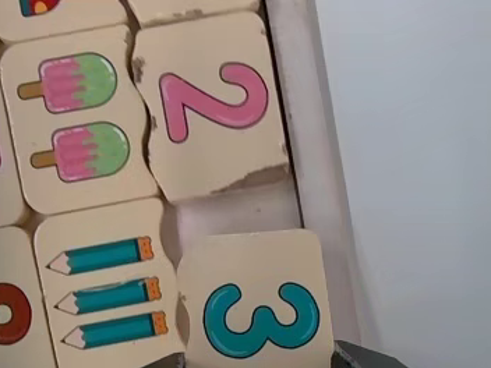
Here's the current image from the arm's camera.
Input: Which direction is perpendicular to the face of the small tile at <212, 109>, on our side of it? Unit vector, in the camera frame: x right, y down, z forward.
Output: (0.09, -0.19, -0.98)
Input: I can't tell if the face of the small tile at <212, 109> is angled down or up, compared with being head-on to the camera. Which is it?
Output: up
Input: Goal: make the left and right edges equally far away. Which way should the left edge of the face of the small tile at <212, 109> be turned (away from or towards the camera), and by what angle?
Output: turn it away from the camera by 2°
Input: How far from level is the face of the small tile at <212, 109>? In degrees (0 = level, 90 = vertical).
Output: 1°
